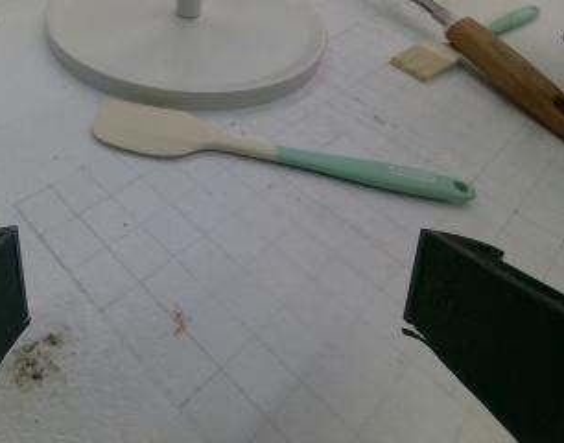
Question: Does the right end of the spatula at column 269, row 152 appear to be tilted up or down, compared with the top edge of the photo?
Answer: Down.

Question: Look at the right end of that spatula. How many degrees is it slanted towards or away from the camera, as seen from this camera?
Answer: 3 degrees away.

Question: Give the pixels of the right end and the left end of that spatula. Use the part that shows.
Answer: column 475, row 194 and column 94, row 117

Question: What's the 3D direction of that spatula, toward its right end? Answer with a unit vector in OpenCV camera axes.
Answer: x=0.97, y=0.22, z=0.11

